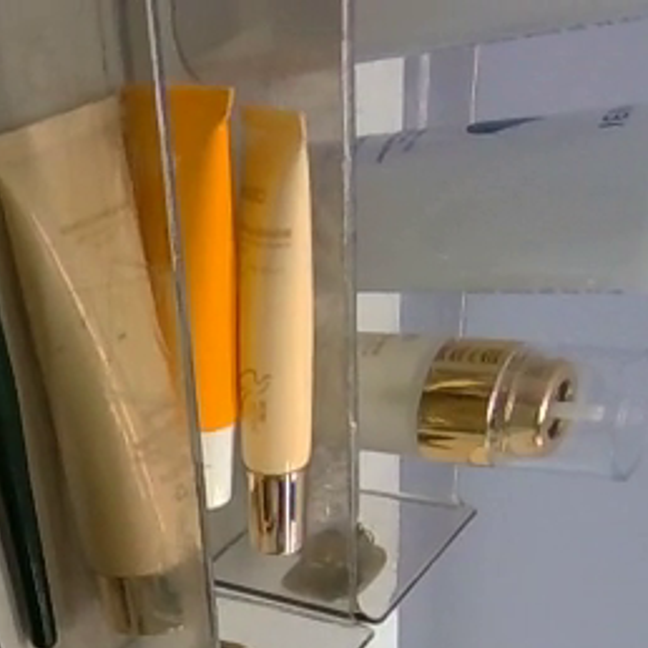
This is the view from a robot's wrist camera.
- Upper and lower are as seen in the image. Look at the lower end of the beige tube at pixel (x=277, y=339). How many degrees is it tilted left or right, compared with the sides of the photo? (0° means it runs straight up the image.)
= 0 deg
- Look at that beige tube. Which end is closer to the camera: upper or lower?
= upper
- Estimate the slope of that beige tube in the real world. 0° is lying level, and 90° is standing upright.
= 3 deg
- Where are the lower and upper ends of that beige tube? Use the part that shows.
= (x=276, y=554) and (x=276, y=104)
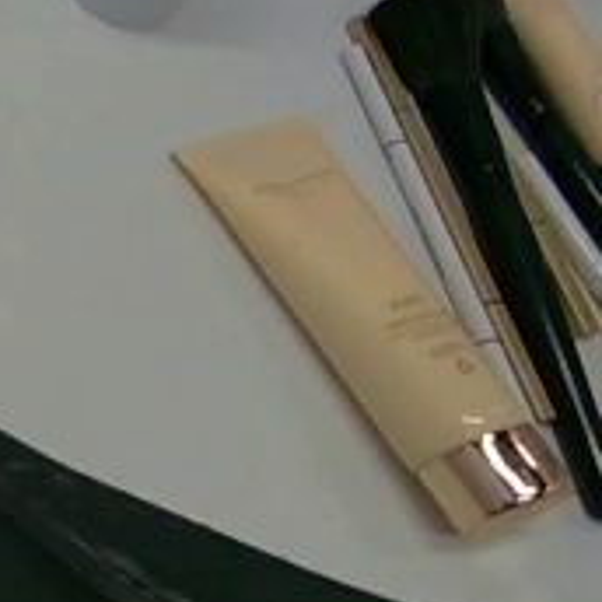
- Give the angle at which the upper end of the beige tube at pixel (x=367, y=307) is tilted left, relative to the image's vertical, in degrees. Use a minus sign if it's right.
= 36
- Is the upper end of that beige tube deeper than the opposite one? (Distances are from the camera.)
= yes
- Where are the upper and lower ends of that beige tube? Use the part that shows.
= (x=230, y=119) and (x=519, y=515)
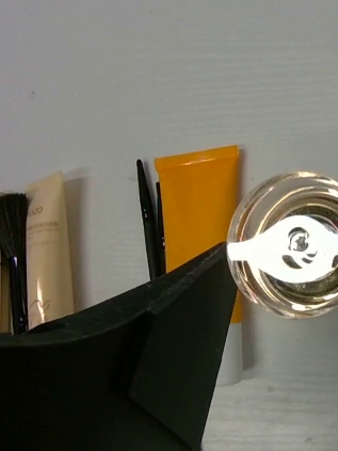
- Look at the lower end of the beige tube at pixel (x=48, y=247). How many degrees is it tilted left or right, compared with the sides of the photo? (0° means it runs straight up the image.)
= right by 2 deg
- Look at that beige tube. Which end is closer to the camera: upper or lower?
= lower
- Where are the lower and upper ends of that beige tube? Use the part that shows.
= (x=51, y=324) and (x=45, y=172)
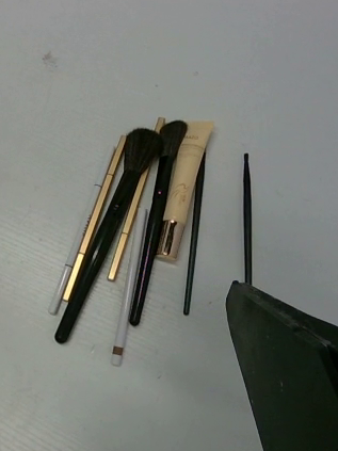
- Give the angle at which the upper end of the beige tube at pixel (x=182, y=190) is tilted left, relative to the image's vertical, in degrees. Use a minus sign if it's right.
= -14
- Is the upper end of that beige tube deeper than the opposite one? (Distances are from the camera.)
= yes
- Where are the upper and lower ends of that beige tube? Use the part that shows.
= (x=199, y=119) and (x=165, y=259)
